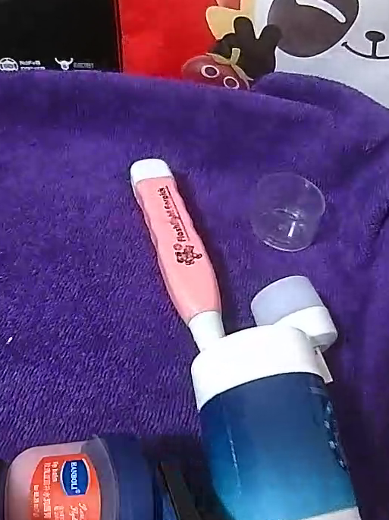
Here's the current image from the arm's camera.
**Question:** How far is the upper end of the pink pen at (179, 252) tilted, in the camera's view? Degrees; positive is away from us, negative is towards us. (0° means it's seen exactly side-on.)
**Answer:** 38

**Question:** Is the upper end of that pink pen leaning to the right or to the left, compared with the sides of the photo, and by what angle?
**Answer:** To the left by 21°.

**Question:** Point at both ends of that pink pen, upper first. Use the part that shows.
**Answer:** (142, 159) and (212, 345)

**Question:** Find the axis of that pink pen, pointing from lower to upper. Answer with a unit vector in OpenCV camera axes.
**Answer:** [-0.29, -0.77, 0.57]

